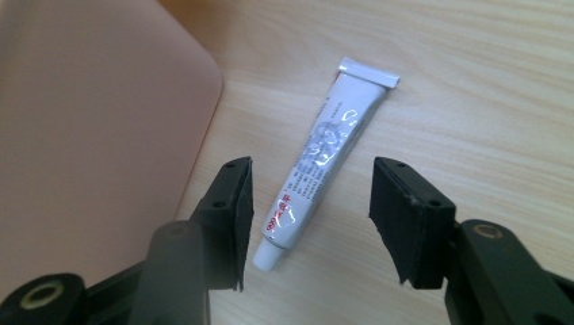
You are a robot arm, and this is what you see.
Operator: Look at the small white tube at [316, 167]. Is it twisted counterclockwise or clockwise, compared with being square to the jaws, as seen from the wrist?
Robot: CW.
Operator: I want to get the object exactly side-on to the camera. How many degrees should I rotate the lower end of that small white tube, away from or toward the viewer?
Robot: Turn it away from the viewer by 4°.
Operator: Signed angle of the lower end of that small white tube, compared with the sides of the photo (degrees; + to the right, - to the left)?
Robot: -30
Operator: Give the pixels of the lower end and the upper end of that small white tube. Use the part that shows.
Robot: [259, 268] and [374, 65]
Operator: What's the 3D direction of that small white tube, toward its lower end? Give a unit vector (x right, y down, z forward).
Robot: (-0.50, 0.87, -0.02)
